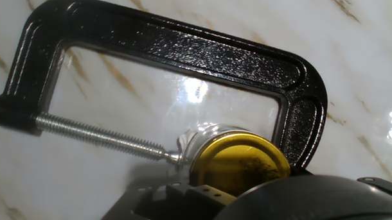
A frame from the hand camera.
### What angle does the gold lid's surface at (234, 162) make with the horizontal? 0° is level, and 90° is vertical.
9°

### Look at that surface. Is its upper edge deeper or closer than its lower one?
Closer

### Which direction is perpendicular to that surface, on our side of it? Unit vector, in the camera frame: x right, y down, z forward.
(0.03, 0.09, -1.00)

